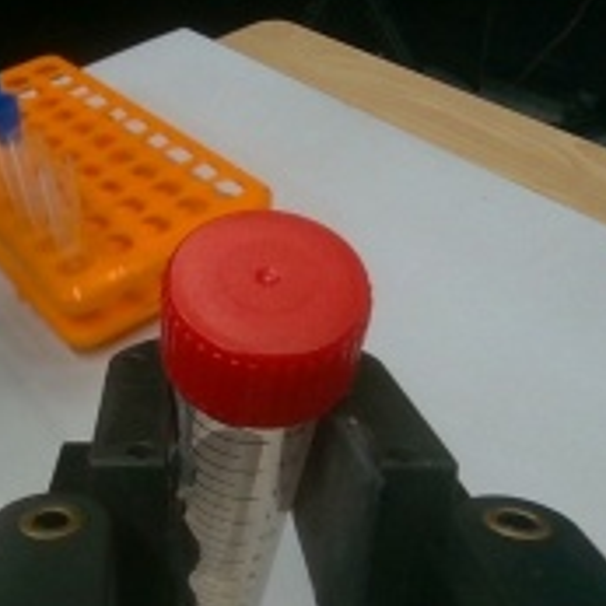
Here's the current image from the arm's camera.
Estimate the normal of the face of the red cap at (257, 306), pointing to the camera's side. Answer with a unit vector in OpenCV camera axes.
x=0.15, y=-0.62, z=-0.77
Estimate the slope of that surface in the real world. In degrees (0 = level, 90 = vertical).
13°
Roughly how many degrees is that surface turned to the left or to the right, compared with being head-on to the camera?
7° right
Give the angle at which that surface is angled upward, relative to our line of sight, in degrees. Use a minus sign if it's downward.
38
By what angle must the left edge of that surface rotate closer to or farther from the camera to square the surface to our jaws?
0°
